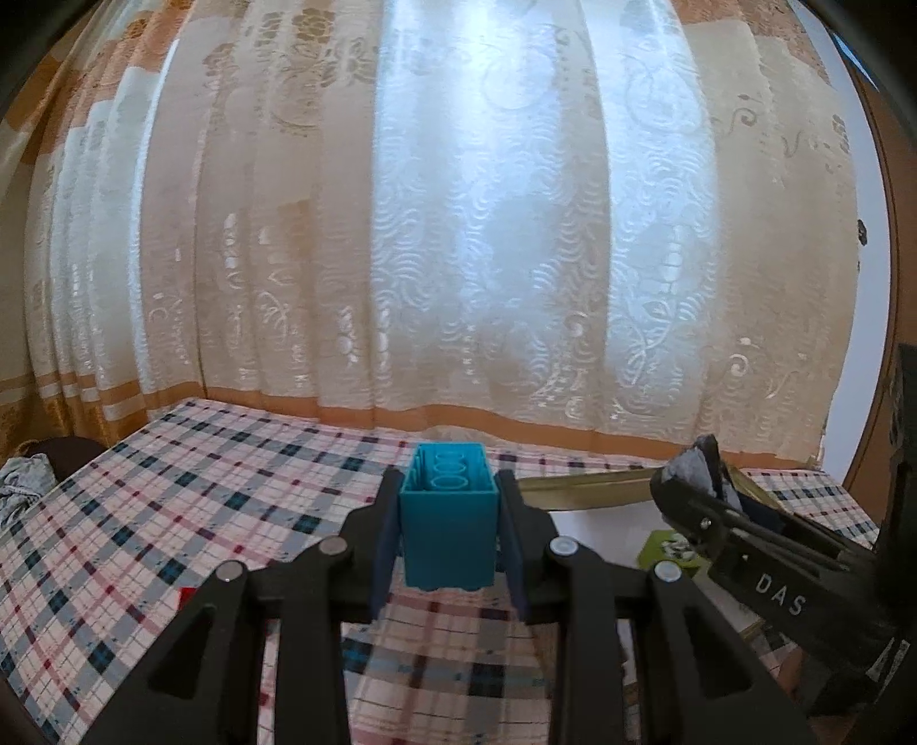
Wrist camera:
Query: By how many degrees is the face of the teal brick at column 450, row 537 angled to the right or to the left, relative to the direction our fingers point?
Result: 0°.
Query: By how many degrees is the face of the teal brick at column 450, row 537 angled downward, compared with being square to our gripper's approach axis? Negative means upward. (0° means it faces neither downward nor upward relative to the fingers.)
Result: -2
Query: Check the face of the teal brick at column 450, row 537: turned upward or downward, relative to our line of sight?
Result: Down.
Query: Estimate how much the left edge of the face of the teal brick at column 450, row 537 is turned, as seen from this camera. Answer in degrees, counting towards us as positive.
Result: 1
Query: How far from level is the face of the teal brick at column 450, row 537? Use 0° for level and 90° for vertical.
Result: 81°.
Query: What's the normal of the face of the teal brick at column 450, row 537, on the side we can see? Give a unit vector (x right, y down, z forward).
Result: (0.04, 0.17, -0.99)
